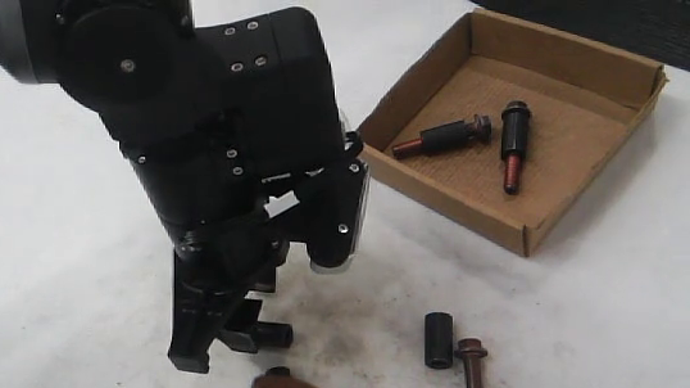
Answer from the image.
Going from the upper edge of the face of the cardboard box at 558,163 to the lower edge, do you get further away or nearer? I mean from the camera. Nearer
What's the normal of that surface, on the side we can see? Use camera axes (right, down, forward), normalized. (-0.24, -0.57, -0.79)
